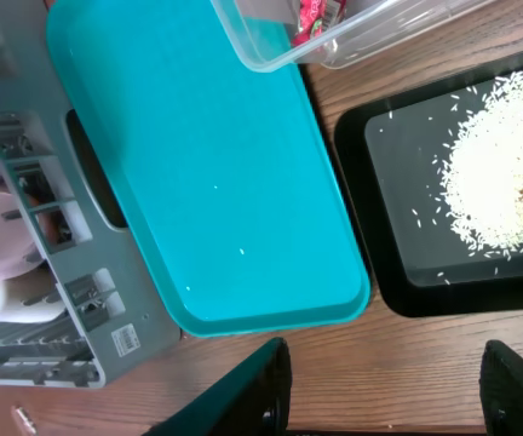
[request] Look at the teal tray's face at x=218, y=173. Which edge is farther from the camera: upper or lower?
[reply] lower
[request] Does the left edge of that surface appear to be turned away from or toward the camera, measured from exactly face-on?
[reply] away
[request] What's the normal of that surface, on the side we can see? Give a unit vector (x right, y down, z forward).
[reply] (-0.60, 0.30, -0.74)
